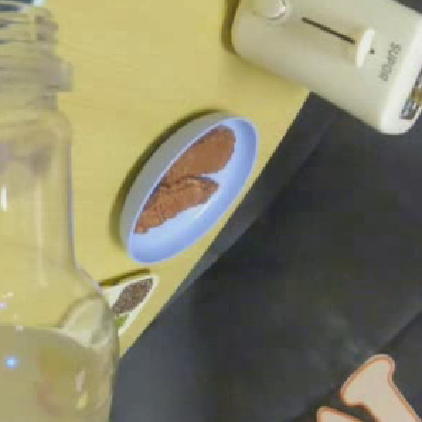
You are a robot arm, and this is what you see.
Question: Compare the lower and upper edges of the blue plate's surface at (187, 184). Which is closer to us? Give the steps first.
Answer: Normal (right, down, forward): [0.73, 0.59, -0.35]
Result: the upper edge

